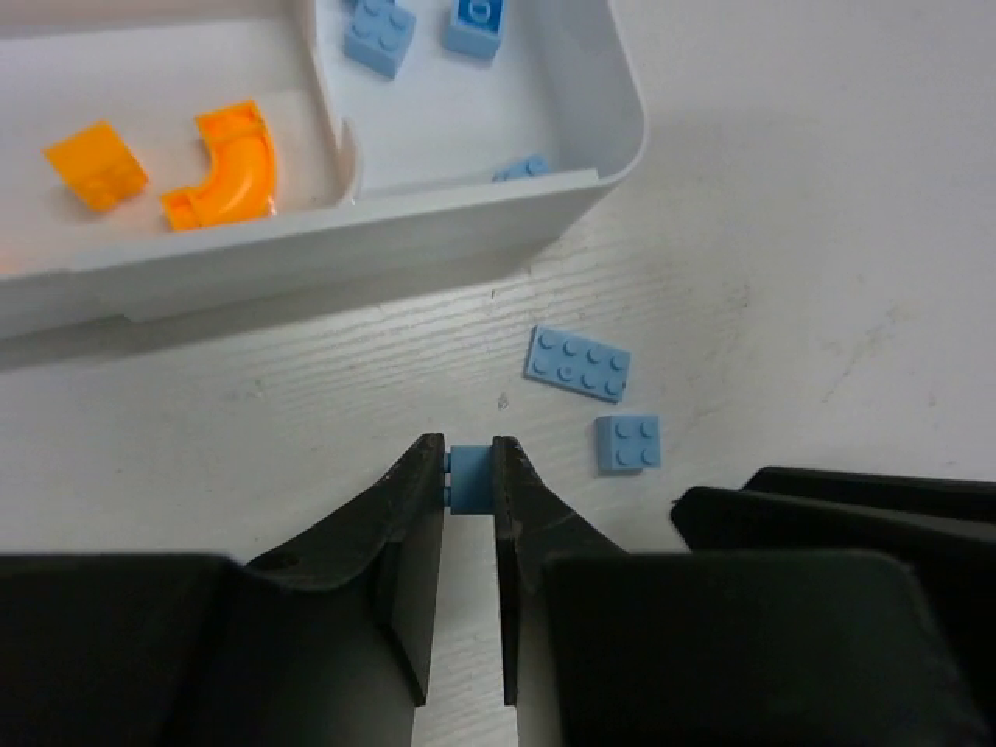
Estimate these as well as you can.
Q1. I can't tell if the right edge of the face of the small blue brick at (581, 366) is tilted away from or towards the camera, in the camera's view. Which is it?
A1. Away

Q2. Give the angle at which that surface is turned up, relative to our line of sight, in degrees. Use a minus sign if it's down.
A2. 12

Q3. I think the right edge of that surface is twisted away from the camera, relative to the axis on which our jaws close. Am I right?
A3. Yes

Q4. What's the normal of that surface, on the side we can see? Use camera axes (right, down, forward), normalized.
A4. x=0.24, y=-0.18, z=-0.95

